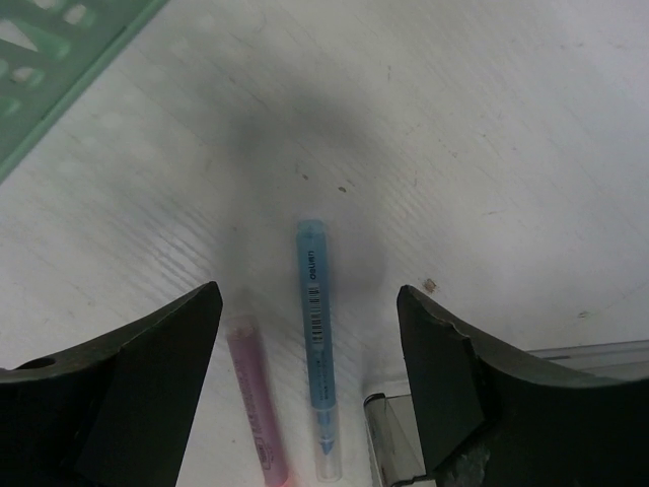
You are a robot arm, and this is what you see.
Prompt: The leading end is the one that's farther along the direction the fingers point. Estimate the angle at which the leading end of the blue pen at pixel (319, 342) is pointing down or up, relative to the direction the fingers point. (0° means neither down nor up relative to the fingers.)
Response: 57 degrees up

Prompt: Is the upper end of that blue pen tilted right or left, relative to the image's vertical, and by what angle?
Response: 5 degrees left

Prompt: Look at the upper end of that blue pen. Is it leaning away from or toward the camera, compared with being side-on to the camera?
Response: toward

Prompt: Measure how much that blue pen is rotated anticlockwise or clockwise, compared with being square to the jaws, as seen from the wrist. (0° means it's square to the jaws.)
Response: 5 degrees anticlockwise

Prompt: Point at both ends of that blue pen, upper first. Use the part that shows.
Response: (309, 220) and (330, 481)

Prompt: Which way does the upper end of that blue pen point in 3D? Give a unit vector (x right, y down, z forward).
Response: x=-0.07, y=-0.95, z=-0.30

